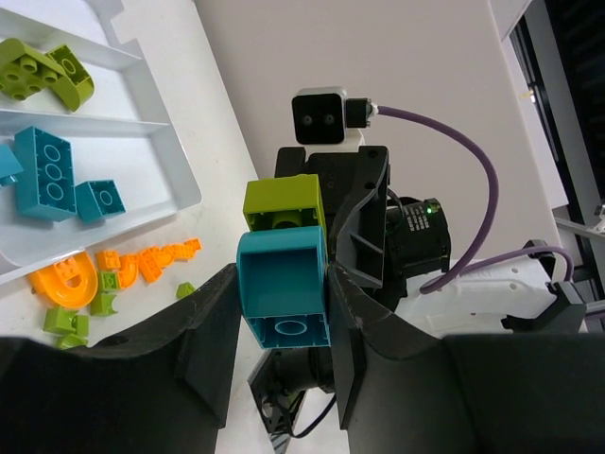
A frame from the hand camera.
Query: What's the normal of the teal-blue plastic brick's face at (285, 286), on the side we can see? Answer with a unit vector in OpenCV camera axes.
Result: [-0.11, -0.29, -0.95]
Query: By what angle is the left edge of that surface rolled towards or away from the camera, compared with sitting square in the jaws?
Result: Away from the camera by 6°
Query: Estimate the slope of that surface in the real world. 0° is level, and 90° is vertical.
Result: 78°
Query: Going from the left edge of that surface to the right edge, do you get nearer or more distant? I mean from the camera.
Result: Nearer
